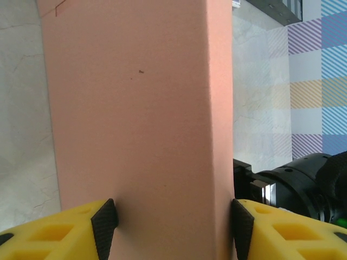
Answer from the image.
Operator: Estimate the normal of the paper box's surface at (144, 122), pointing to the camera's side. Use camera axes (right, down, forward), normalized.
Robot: [-0.53, 0.11, -0.84]
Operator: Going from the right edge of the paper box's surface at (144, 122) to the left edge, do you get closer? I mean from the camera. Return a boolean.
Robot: false
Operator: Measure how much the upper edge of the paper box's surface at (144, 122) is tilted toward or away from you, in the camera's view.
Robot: toward me by 6°
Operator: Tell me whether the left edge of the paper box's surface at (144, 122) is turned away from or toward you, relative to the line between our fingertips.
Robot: away from me
